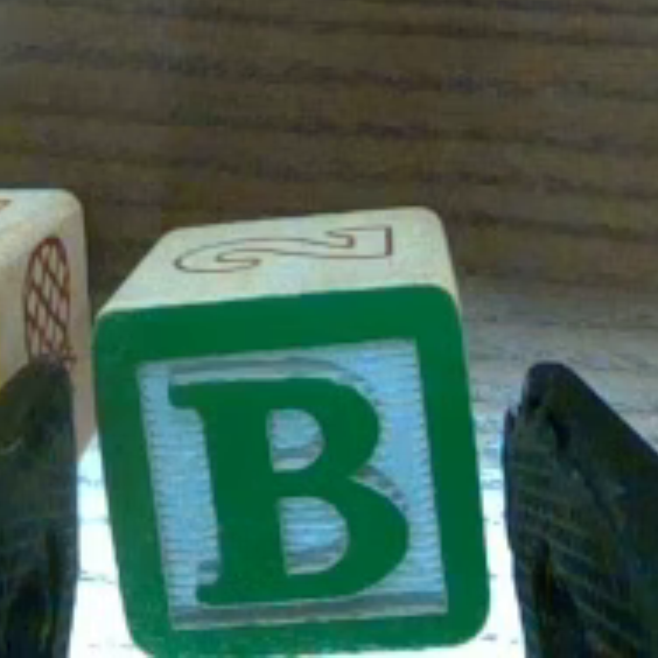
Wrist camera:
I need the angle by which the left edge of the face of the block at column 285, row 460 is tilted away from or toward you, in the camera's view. Away from me by 2°.
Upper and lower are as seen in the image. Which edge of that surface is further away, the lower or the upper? The lower edge.
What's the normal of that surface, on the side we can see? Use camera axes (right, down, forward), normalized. (0.00, 0.26, -0.97)
